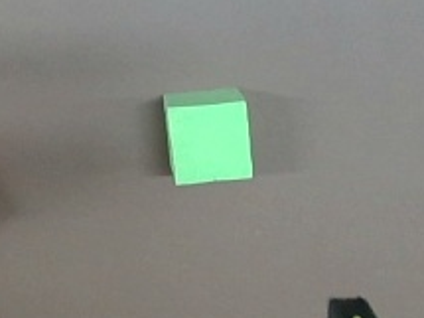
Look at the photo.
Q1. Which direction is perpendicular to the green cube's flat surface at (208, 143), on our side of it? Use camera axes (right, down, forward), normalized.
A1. [0.04, 0.24, -0.97]

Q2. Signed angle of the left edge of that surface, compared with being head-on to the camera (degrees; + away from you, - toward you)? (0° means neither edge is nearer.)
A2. -2

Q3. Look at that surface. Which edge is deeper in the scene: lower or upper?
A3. Lower

